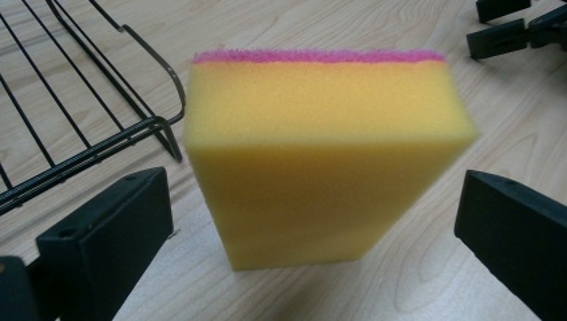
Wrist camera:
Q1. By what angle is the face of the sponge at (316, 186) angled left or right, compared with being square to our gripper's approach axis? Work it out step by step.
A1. Normal (right, down, forward): x=0.09, y=0.83, z=-0.55
Fingers: x=0.00, y=-0.30, z=0.95
Result: Right by 7°

